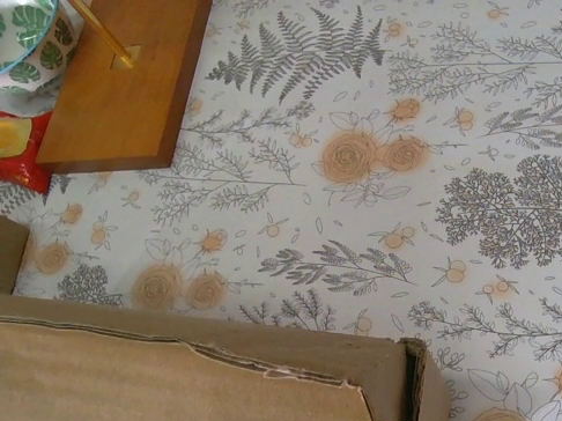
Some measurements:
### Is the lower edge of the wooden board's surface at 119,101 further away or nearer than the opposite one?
nearer

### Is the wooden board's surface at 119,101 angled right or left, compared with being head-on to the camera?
left

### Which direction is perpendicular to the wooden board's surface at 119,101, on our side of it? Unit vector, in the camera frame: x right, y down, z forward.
x=-0.37, y=-0.44, z=-0.82

